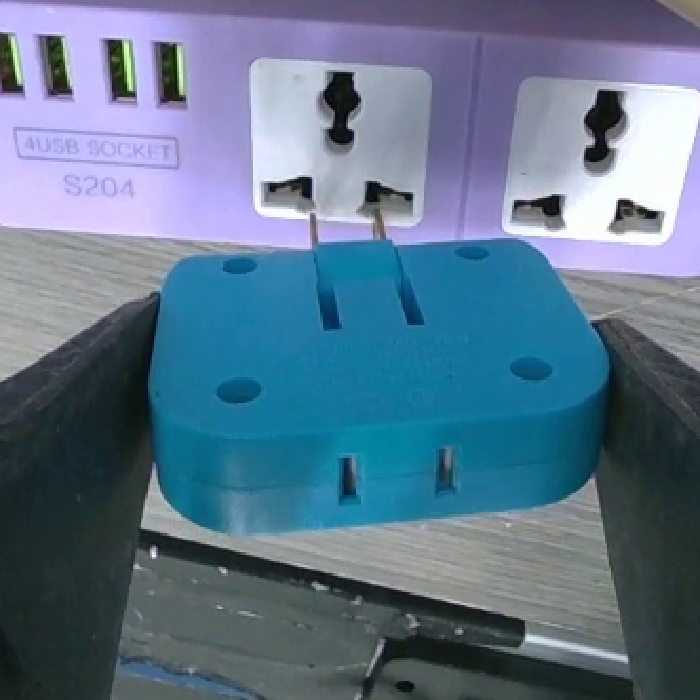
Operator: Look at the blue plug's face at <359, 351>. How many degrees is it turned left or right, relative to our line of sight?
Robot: 0°
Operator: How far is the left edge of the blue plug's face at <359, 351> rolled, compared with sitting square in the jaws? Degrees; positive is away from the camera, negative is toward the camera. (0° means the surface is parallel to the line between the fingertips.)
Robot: -1
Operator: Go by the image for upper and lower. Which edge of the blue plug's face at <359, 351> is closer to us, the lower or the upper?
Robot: lower
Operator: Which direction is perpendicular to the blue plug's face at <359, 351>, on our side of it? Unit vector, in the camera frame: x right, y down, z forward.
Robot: x=-0.01, y=-0.80, z=-0.60
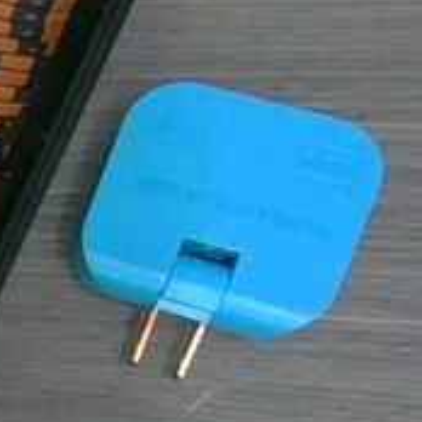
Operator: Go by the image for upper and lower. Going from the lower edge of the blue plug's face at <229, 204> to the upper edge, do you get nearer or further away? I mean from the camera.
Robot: further away
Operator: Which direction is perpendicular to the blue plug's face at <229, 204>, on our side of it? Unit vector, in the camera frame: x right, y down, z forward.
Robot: x=0.29, y=-0.26, z=-0.92
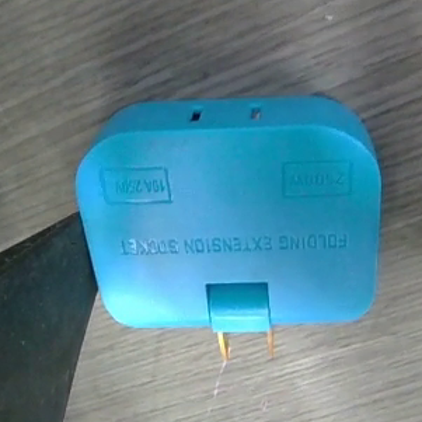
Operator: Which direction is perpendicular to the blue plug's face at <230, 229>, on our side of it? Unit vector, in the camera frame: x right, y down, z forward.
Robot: x=-0.11, y=0.48, z=-0.87
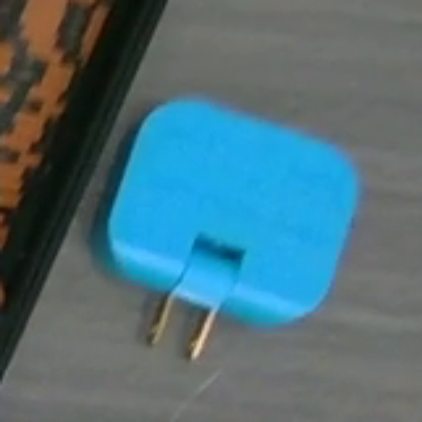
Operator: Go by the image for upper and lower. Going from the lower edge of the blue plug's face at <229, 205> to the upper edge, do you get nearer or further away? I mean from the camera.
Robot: further away
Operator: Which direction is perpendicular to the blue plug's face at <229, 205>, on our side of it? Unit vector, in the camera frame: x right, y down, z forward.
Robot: x=0.41, y=-0.27, z=-0.87
